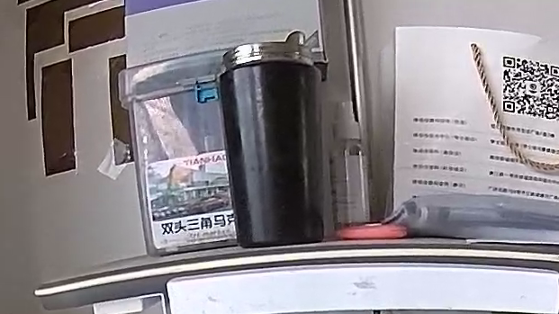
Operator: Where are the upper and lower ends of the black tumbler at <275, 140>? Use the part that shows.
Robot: <269, 37> and <282, 245>
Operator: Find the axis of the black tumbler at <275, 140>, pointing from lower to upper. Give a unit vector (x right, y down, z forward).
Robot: x=-0.06, y=-0.99, z=0.09
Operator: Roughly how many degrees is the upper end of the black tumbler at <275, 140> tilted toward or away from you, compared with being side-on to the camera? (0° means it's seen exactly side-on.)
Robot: away by 7°
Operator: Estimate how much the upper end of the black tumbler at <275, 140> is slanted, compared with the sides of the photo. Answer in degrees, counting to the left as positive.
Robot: 4
